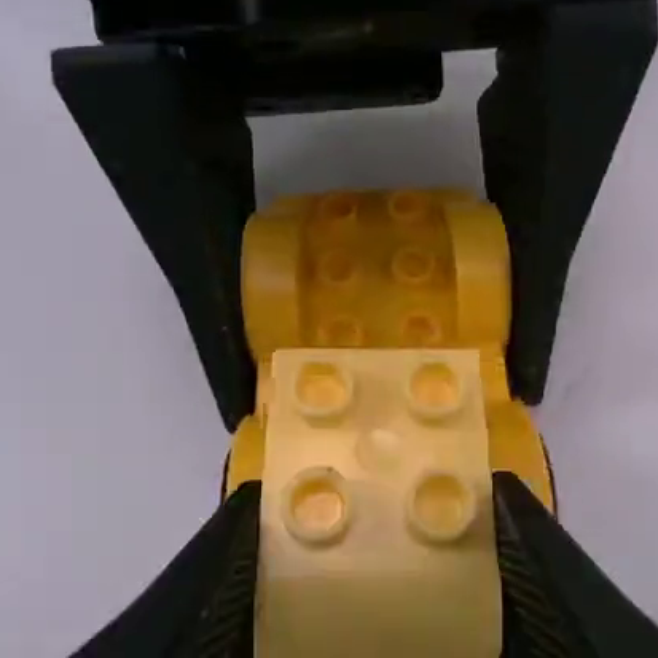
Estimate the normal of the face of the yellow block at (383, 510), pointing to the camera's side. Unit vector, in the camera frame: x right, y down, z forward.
(-0.09, -0.44, -0.89)
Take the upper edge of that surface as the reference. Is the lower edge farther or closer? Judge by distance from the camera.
Closer
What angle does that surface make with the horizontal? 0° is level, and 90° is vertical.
1°
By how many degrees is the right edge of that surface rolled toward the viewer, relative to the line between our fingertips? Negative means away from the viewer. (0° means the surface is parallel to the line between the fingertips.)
0
